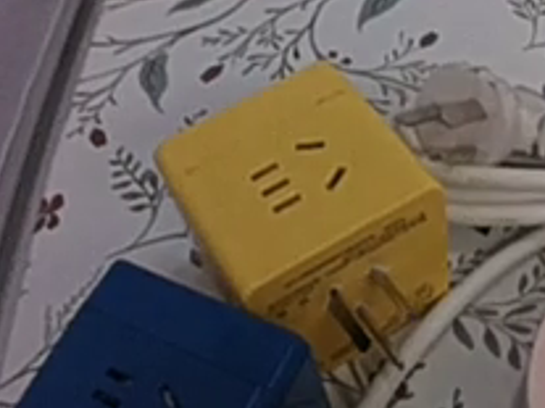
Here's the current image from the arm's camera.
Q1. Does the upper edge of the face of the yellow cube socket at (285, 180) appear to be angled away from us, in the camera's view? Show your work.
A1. Normal (right, down, forward): (-0.18, -0.59, -0.78)
Result: Yes

